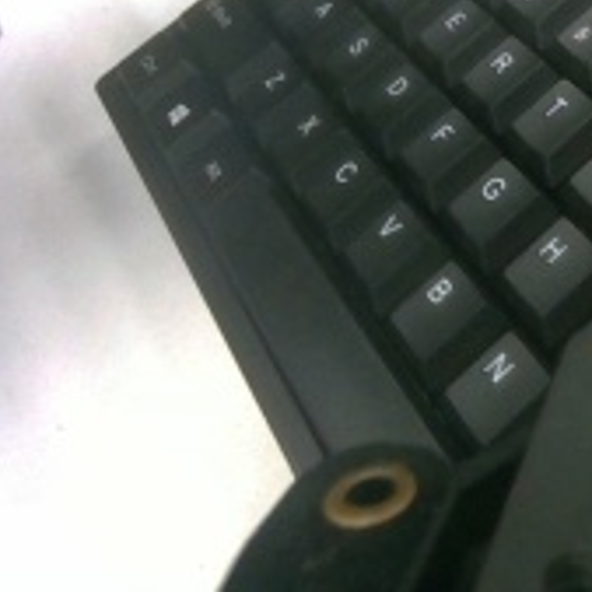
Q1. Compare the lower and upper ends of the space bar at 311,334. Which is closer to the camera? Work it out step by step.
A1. Ends: lower 398,478; upper 223,187
Axis, upper to lower (right, down, forward): (0.37, 0.65, -0.67)
Result: Lower

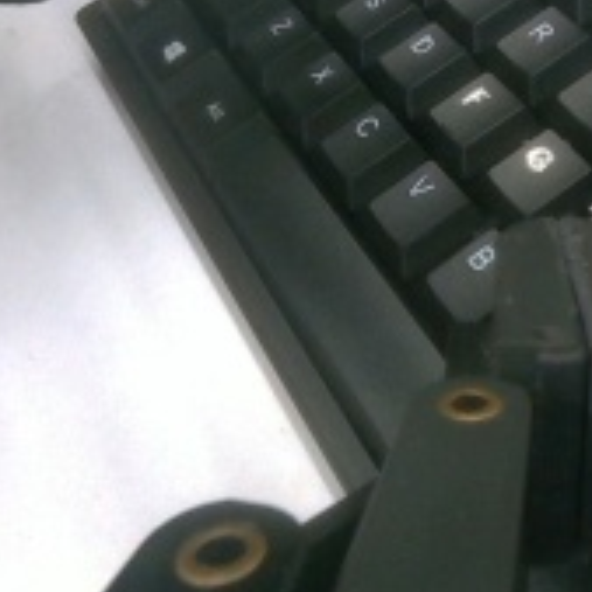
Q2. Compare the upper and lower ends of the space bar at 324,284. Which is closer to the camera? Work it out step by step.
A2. Ends: lower 421,432; upper 225,133
Axis, upper to lower (right, down, forward): (0.43, 0.70, -0.58)
Result: Lower

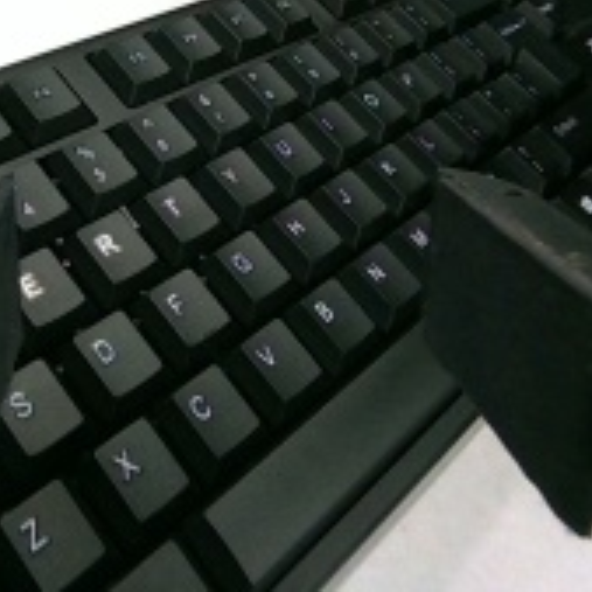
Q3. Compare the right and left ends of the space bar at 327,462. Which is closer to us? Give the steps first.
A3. Ends: right 444,358; left 206,569
Axis, left to right (right, down, forward): (0.65, -0.44, 0.62)
Result: Left

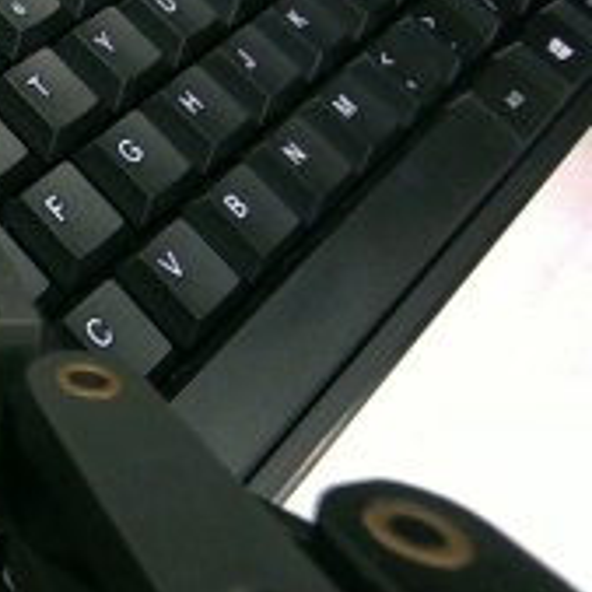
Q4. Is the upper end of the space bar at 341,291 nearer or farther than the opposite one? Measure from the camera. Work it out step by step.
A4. Ends: upper 501,112; lower 203,446
Axis, lower to upper (right, down, forward): (0.47, -0.58, 0.67)
Result: Farther

